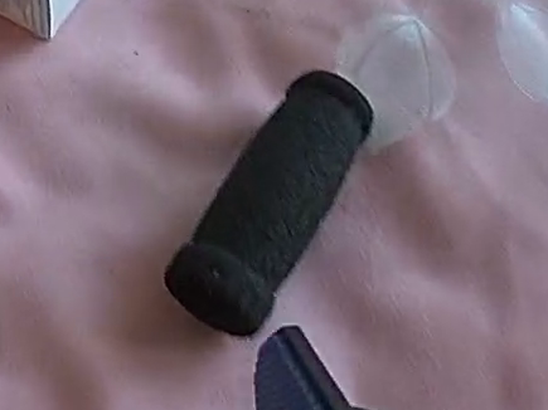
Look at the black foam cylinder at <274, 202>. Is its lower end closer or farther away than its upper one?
Closer.
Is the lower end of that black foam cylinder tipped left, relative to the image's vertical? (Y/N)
Y
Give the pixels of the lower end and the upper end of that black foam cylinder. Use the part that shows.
<204, 325> and <340, 76>
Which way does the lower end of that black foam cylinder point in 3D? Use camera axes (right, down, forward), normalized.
(-0.44, 0.78, -0.44)
